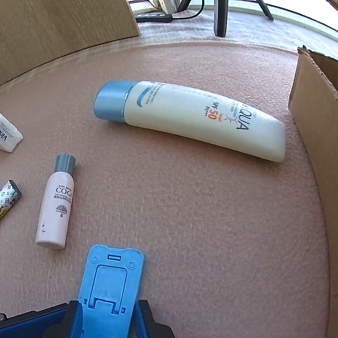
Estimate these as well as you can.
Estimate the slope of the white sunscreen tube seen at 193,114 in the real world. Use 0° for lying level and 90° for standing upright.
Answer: 2°
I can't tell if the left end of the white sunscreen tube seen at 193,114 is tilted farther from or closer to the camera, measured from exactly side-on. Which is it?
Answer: farther
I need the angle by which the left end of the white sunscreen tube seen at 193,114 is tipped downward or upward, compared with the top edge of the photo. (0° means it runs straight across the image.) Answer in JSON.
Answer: {"direction": "up", "degrees": 14}
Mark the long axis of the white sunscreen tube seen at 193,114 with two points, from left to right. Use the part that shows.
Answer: 93,99 and 287,148
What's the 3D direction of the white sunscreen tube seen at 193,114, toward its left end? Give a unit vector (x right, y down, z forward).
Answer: (-0.92, -0.27, 0.27)
